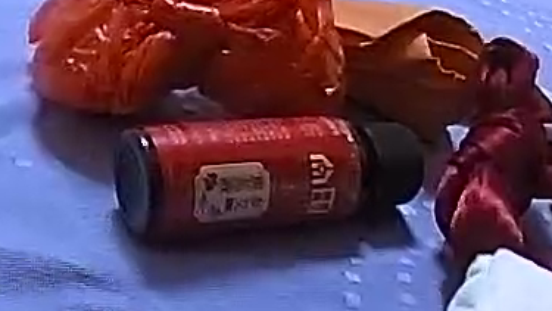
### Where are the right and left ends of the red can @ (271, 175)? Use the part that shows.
(425, 161) and (116, 191)

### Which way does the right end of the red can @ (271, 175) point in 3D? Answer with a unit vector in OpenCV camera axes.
x=0.87, y=-0.09, z=0.48

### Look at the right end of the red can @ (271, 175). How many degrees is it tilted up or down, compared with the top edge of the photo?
5 degrees up

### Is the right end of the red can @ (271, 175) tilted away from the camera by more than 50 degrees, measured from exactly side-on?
no

